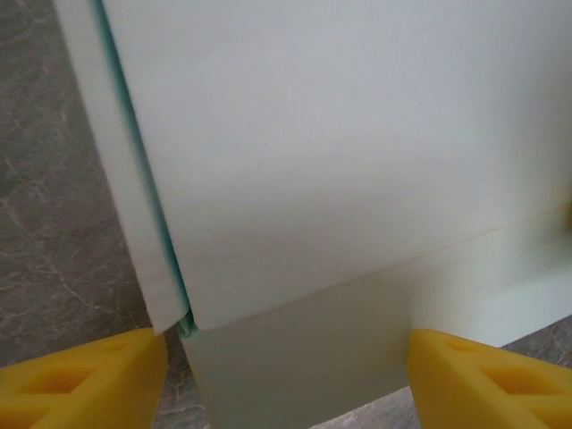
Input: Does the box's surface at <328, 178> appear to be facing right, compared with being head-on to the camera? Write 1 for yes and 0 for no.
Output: 1
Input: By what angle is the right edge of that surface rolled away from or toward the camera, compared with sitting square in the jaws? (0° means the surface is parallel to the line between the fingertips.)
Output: 16 degrees away from the camera.
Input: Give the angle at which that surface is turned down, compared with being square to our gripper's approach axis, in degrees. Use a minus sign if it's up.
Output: -22
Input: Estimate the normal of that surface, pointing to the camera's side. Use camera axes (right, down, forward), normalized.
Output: [0.27, 0.06, -0.96]
